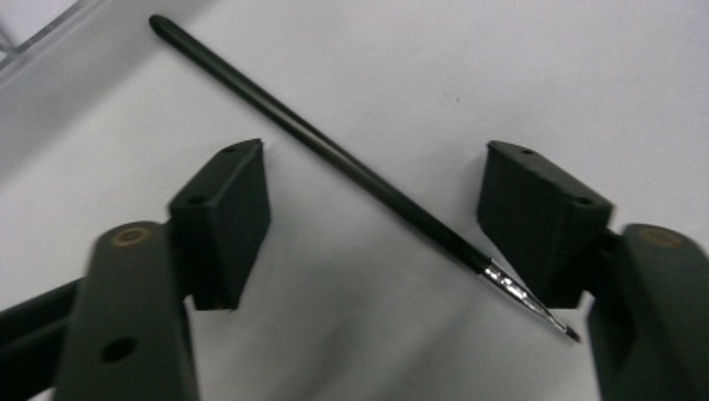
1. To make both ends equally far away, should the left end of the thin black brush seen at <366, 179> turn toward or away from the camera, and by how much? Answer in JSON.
{"turn": "away", "degrees": 4}
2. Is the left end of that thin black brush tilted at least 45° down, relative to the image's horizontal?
No
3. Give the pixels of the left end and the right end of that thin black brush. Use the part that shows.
<150, 17> and <580, 339>
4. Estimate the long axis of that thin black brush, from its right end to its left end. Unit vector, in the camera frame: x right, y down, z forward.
[-0.80, -0.60, -0.05]
